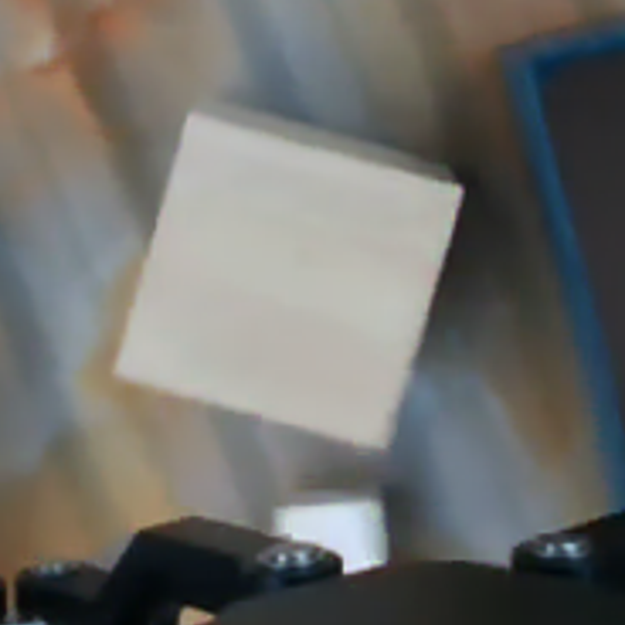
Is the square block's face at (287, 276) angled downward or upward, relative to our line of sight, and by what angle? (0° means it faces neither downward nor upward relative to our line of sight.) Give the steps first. Normal (right, down, forward): (-0.11, 0.25, -0.96)
Result: 14° downward
